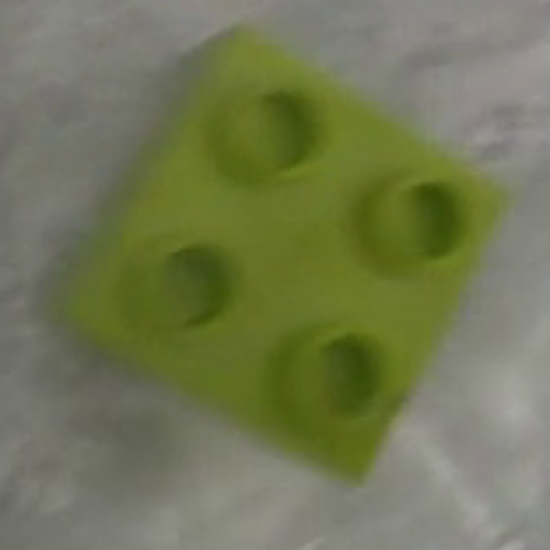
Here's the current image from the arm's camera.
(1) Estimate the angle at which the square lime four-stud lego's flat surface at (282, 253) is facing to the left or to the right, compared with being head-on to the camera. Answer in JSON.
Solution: {"direction": "right", "degrees": 15}
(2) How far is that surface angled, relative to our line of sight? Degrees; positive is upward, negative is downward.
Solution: 0
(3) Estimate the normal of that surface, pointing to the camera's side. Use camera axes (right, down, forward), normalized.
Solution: [0.25, 0.01, -0.97]
